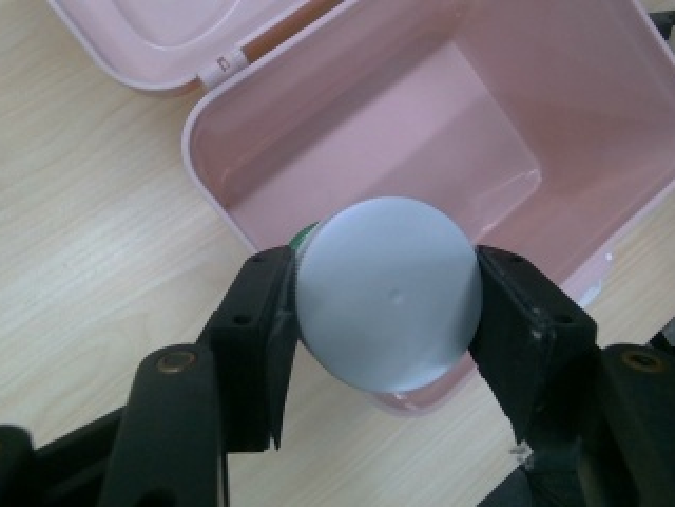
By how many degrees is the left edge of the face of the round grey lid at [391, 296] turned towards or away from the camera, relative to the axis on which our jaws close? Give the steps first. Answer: Normal (right, down, forward): x=0.05, y=-0.06, z=-1.00
Line between the fingertips: x=1.00, y=0.00, z=-0.01
Result: towards the camera by 3 degrees
